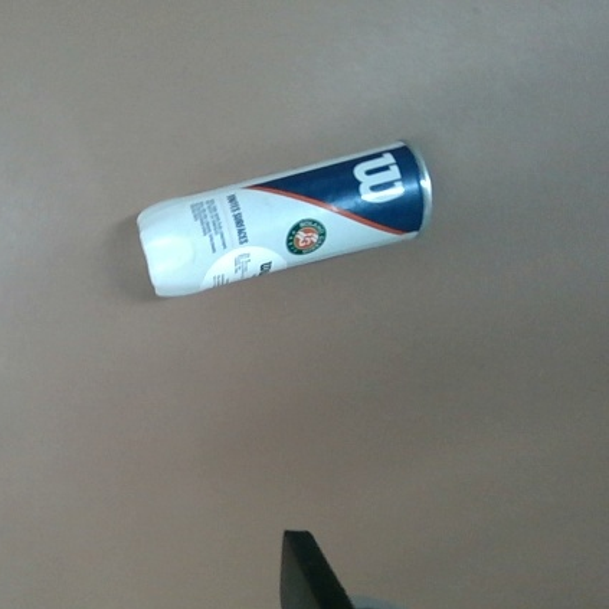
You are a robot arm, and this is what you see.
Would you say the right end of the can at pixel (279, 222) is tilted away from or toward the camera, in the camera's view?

Away

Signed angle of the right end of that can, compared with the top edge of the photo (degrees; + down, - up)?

-17

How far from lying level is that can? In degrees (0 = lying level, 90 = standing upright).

0 degrees

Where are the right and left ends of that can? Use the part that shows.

(429, 177) and (146, 262)

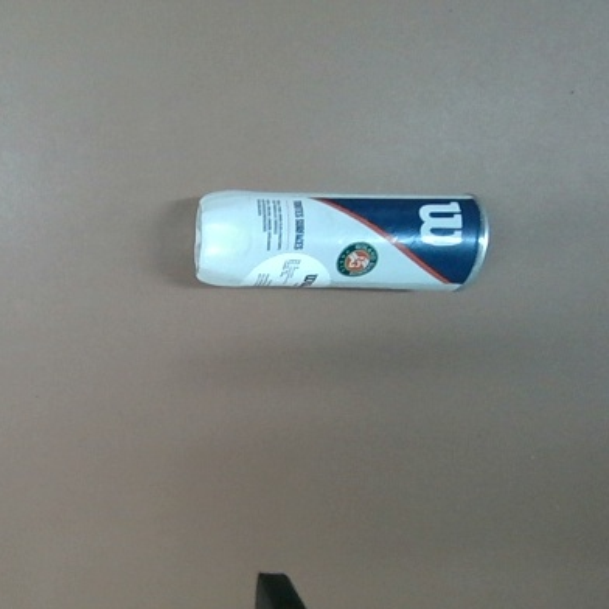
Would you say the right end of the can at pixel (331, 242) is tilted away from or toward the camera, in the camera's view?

Away

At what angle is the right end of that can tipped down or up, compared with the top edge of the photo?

1 degree down

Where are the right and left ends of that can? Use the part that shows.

(487, 246) and (195, 239)

